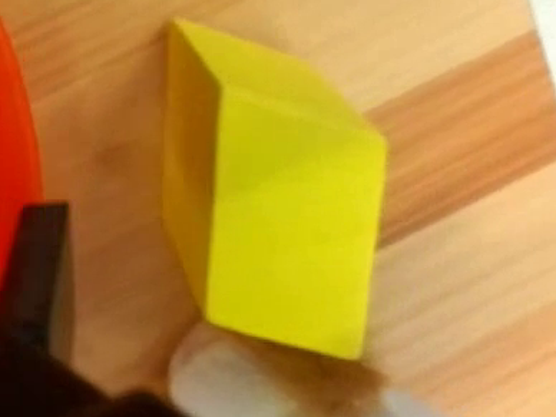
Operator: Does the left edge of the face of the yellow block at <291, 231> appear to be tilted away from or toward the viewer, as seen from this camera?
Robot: Toward.
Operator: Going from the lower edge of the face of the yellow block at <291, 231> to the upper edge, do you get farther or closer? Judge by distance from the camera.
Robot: Closer.
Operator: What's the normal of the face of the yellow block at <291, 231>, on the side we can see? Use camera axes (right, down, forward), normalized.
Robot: [0.20, 0.38, -0.90]
